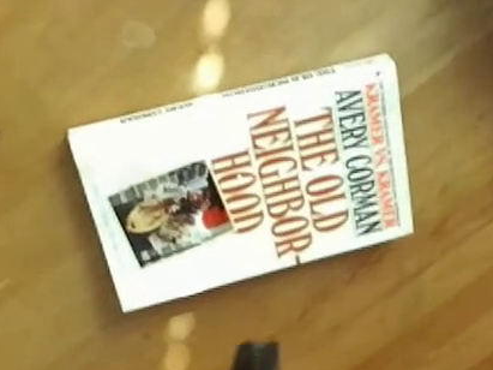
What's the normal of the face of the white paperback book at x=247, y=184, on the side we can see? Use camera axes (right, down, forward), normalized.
x=0.17, y=0.39, z=-0.90
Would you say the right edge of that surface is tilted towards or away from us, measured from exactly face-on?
Away.
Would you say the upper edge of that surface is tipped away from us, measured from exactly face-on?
No.
